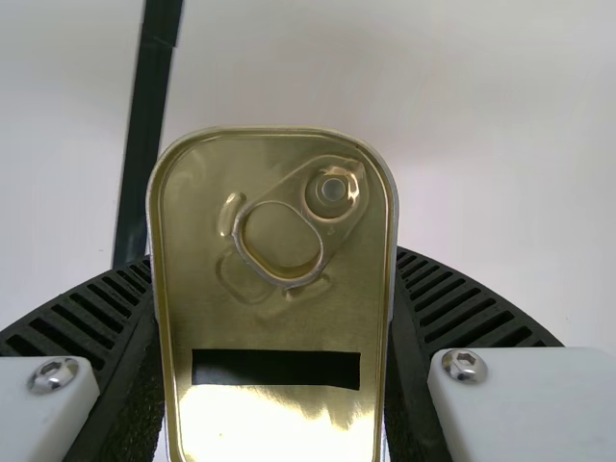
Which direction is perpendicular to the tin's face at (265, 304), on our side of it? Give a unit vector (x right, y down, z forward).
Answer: x=0.00, y=0.15, z=-0.99
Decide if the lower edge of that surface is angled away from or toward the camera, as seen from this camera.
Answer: Away.
